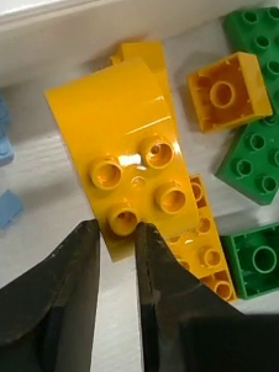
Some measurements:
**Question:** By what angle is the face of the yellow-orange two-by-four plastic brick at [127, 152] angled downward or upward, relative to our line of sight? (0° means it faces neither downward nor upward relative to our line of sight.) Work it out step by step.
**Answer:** Normal (right, down, forward): [0.15, 0.11, -0.98]
Result: 2° down.

